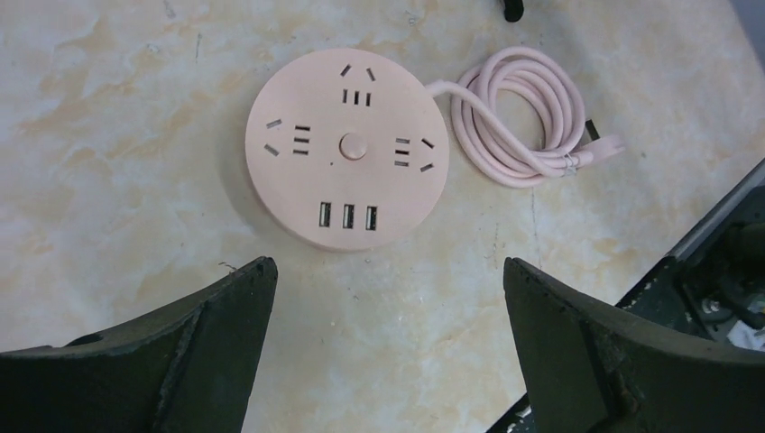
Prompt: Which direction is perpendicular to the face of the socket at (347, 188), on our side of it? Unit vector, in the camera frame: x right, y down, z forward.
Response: [0.23, -0.09, -0.97]

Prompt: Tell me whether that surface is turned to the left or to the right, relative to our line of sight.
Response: Right.

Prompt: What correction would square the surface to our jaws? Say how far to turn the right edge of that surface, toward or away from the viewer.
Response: Turn it 14° toward the viewer.

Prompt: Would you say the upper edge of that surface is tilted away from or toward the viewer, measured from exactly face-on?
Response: Away.

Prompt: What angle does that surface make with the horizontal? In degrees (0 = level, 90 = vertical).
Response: 10°.

